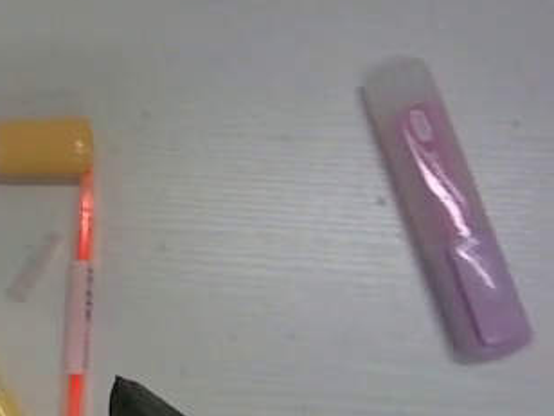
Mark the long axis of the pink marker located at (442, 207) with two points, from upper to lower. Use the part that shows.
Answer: (386, 61) and (499, 357)
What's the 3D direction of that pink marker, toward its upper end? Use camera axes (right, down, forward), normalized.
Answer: x=-0.30, y=-0.92, z=0.23
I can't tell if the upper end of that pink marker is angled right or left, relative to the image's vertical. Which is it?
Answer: left
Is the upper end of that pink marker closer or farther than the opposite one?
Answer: farther
